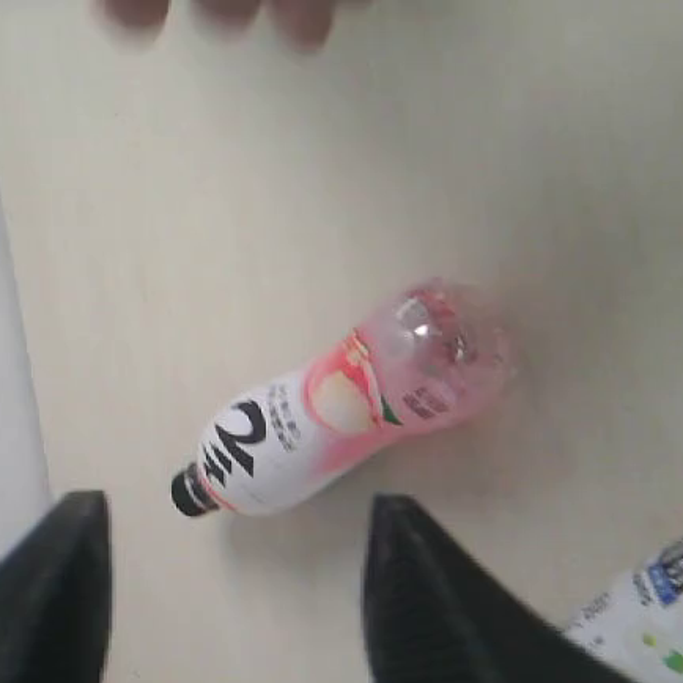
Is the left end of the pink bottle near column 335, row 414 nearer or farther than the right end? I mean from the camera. Farther.
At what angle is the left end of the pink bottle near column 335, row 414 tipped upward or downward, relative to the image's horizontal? 29 deg down.
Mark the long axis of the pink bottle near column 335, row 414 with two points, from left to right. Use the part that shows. column 175, row 503 and column 501, row 323
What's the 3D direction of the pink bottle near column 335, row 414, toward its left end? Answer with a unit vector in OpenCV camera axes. [-0.76, 0.47, 0.45]
